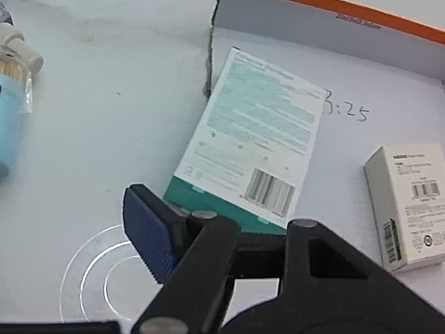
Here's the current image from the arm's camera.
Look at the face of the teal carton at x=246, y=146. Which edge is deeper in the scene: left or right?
right
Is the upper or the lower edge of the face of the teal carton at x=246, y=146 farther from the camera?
upper
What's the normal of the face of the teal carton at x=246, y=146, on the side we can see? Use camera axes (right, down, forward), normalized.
[0.28, -0.43, -0.86]
